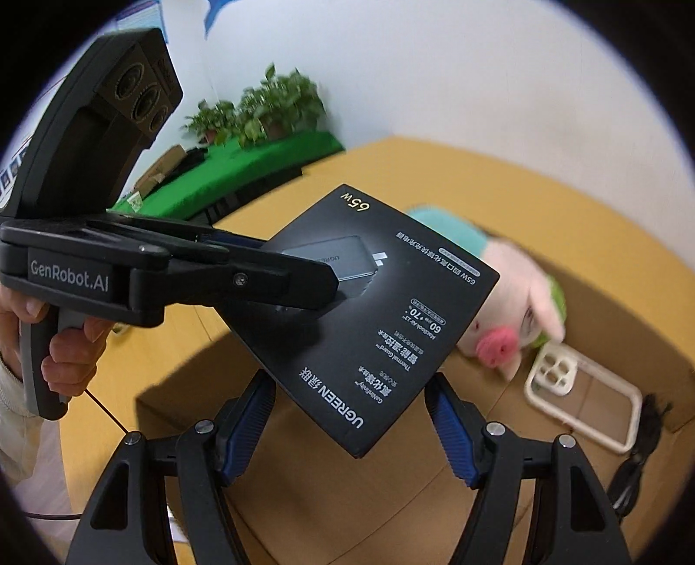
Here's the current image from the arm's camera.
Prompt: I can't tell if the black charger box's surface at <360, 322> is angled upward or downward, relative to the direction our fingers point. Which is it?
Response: Upward

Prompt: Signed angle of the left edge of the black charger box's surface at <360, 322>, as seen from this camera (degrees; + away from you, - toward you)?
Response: 3

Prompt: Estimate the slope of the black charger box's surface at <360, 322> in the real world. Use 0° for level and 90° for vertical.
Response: 15 degrees

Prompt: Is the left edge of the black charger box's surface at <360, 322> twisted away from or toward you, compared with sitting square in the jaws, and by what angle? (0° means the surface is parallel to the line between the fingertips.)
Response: 5 degrees away from me

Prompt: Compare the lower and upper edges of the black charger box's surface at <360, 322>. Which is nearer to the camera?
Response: The lower edge

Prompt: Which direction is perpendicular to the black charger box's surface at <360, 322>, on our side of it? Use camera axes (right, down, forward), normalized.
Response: (-0.10, -0.52, -0.85)

